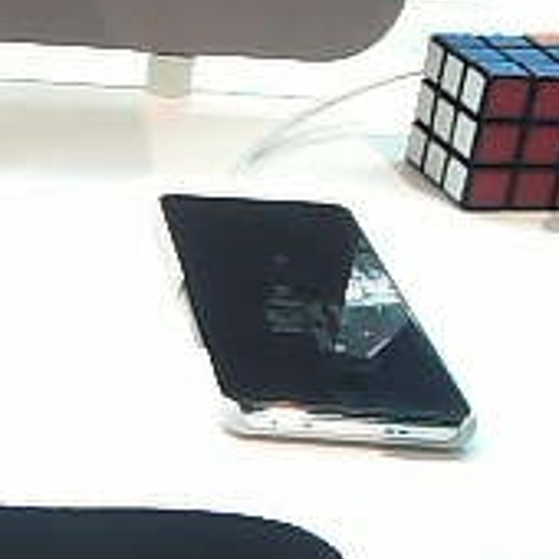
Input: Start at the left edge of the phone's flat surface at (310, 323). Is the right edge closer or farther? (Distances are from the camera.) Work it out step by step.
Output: Normal (right, down, forward): x=0.16, y=-0.89, z=-0.44
Result: farther
